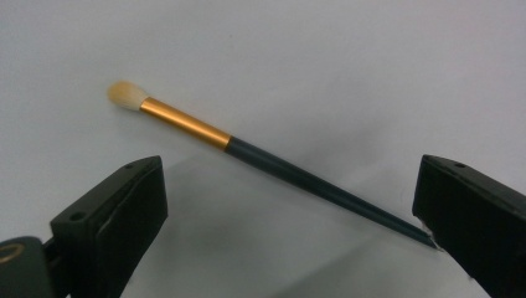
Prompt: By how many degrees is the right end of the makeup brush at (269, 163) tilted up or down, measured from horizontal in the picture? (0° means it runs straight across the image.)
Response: 26 degrees down

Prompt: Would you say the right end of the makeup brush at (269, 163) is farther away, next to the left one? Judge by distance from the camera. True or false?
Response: true

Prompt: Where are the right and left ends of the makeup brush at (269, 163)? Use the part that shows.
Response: (437, 243) and (109, 86)

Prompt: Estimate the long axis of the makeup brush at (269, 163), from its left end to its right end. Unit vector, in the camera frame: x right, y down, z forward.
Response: (0.89, 0.43, 0.15)

